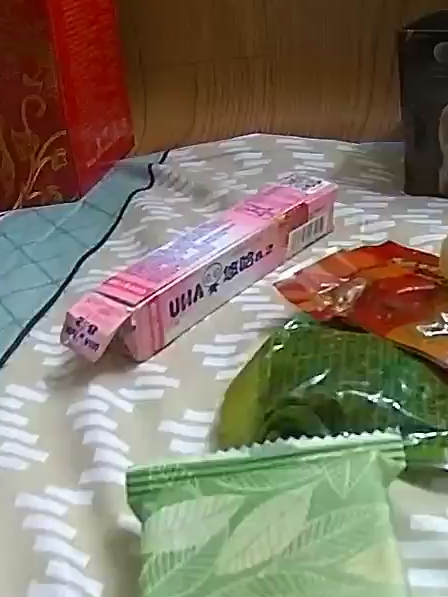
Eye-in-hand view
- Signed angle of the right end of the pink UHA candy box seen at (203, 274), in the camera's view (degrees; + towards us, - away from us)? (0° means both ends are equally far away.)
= -42
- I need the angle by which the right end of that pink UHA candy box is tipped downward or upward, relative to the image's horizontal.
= Upward by 33°
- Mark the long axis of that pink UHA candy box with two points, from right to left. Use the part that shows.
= (337, 192) and (75, 363)
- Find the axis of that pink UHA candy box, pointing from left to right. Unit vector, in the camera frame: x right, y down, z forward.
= [0.62, -0.44, 0.65]
